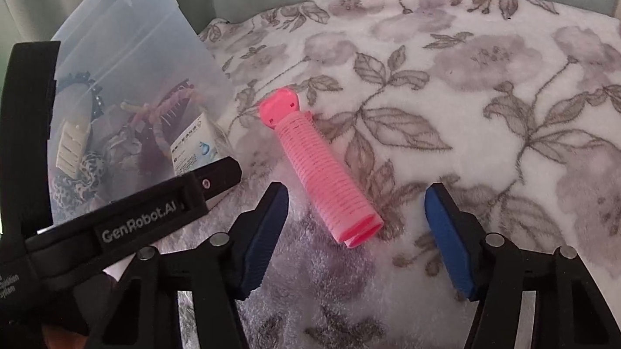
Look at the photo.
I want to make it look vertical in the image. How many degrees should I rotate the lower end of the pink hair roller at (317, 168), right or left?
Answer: turn it 32° left
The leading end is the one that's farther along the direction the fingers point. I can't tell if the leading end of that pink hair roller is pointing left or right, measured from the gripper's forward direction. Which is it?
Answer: left
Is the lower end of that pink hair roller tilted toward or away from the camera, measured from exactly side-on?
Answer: toward the camera
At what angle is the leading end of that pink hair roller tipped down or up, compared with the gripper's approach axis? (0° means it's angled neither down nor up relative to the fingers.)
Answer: 23° up
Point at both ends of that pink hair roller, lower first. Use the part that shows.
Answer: (365, 241) and (272, 92)
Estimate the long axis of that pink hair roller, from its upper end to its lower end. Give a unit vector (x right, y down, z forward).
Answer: (0.39, 0.68, -0.62)
